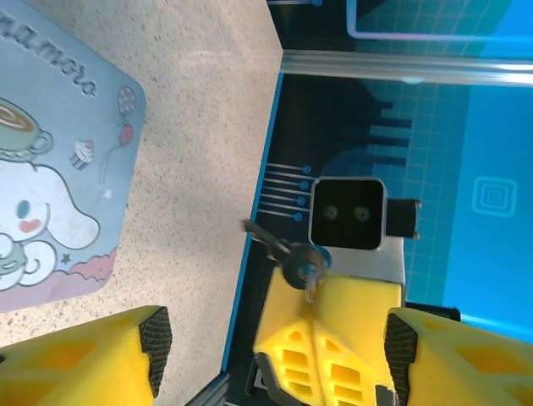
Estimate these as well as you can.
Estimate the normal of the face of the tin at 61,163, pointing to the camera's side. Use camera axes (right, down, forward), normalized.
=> [0.95, 0.16, -0.27]
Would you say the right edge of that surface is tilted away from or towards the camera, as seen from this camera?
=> Away
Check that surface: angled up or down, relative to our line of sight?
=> Down
